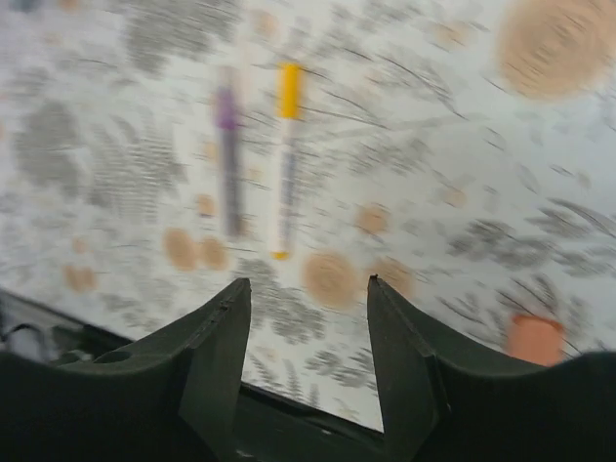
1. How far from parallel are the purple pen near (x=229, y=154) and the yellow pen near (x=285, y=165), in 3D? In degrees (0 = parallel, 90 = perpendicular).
6°
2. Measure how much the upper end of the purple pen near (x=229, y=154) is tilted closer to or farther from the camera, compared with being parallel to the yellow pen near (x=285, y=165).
5° farther
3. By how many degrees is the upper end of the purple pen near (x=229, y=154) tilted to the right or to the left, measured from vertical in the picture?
3° left
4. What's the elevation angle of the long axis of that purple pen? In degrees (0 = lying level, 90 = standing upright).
1°
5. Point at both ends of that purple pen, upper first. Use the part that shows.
(x=224, y=66) and (x=233, y=236)
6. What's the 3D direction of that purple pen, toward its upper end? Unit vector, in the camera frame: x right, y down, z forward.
x=0.01, y=-0.95, z=-0.32
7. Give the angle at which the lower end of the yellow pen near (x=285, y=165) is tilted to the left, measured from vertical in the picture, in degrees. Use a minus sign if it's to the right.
4
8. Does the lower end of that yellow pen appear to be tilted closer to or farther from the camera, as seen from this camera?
farther
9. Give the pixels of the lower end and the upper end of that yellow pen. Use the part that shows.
(x=278, y=259) and (x=291, y=63)
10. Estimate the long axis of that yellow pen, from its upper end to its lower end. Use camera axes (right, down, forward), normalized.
x=-0.09, y=0.91, z=0.40
